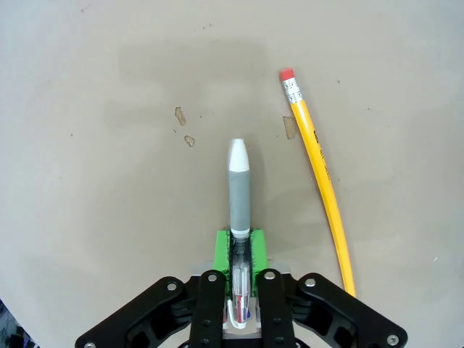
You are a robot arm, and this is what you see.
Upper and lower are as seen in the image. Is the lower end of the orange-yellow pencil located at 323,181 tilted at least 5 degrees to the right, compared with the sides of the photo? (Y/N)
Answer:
Y
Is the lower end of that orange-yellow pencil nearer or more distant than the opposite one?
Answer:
more distant
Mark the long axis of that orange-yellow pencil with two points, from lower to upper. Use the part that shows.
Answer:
352,297 and 283,69
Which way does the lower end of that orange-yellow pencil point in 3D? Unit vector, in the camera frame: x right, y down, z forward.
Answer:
[0.39, 0.88, 0.27]
